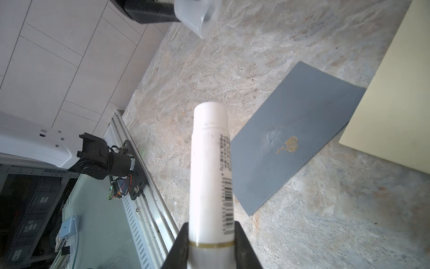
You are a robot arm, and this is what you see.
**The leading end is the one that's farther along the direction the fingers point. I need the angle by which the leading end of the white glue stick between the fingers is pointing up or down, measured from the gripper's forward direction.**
Up by 43 deg.

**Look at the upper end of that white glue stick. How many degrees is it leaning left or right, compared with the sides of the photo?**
Left by 1 deg.

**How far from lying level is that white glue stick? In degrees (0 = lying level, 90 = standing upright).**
2 deg.

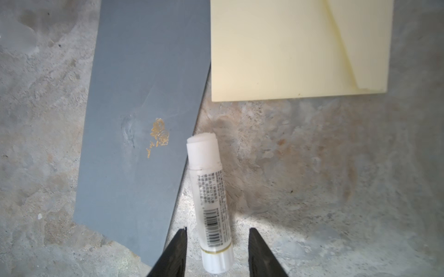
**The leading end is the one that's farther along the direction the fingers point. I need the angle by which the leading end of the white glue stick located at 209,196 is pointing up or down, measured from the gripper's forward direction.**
Up by 66 deg.

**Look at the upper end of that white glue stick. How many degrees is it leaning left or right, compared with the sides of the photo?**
Left by 8 deg.

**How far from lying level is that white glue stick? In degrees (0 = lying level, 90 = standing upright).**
1 deg.

